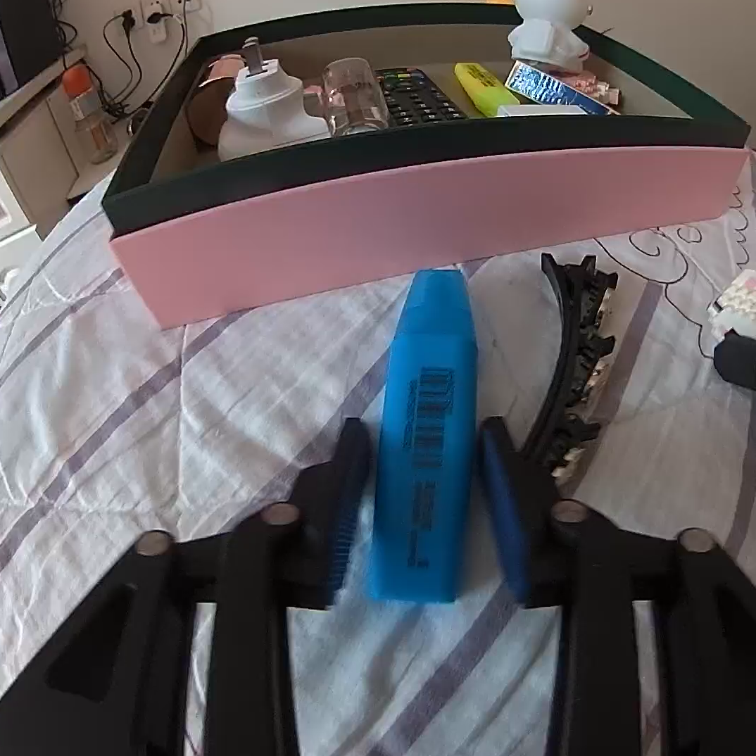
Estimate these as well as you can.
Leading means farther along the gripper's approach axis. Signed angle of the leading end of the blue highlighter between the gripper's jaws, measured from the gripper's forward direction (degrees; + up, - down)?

43

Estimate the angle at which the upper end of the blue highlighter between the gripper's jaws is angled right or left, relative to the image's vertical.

5° right

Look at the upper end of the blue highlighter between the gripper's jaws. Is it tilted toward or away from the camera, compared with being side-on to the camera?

away from the camera

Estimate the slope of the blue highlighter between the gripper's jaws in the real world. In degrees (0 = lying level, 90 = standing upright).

7°

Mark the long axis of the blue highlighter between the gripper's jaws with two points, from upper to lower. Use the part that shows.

(x=445, y=267) and (x=414, y=604)

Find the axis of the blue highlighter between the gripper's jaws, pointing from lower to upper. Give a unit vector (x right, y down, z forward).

x=0.14, y=-0.91, z=0.40

